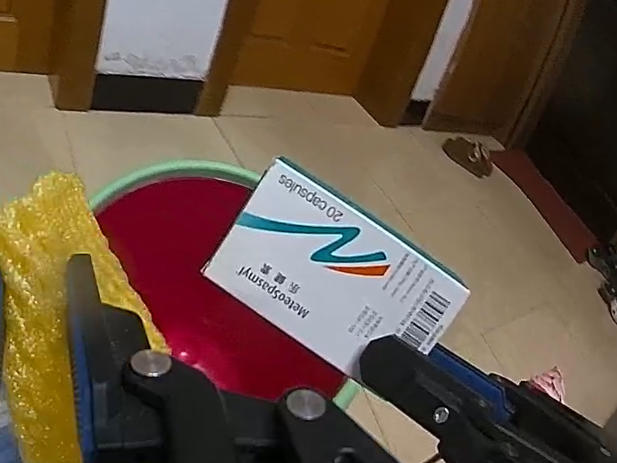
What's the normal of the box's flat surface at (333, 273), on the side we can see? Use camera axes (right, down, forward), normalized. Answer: [-0.02, 0.16, -0.99]
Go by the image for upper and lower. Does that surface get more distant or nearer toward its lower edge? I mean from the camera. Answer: More distant.
